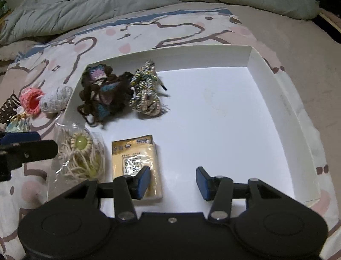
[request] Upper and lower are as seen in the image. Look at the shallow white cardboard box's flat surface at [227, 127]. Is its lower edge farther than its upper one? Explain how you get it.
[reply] Normal (right, down, forward): [-0.09, -0.48, -0.87]
Result: No.
